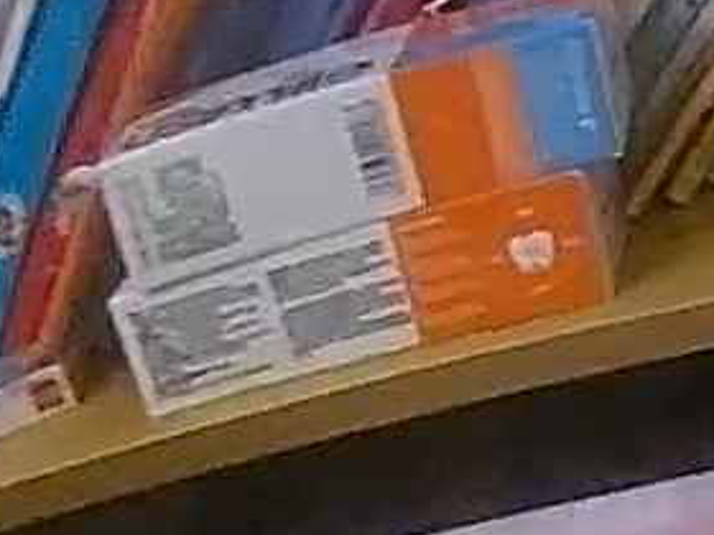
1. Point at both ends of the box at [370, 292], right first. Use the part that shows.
[622, 227] and [122, 367]
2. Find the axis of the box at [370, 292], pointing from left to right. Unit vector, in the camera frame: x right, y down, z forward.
[0.93, -0.23, -0.30]
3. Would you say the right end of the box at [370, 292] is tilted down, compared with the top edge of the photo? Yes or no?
No.
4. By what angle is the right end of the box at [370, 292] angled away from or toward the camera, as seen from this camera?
18° toward the camera.
